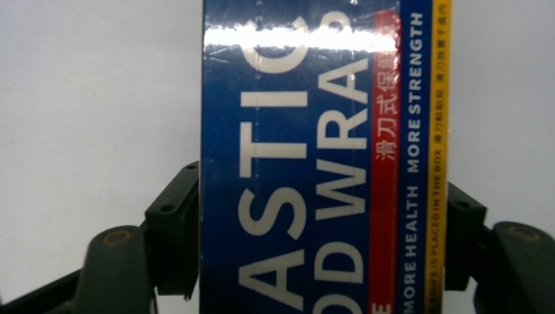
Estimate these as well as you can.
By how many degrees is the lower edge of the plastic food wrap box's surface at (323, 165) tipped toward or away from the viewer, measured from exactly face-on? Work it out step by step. Normal (right, down, forward): [-0.08, 0.02, -1.00]
Result: away from the viewer by 3 degrees
